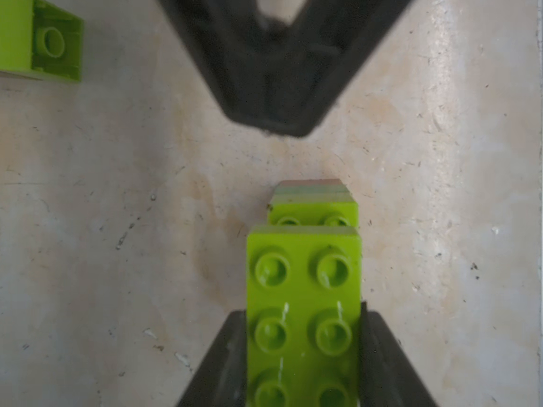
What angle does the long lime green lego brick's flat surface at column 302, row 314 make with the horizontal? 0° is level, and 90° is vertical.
8°
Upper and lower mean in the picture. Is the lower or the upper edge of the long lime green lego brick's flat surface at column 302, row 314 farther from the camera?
the lower edge
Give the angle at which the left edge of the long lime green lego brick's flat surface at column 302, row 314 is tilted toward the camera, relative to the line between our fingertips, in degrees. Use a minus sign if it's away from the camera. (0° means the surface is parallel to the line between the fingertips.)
-2
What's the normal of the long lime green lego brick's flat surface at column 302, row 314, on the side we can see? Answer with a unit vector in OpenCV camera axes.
[-0.11, 0.08, -0.99]
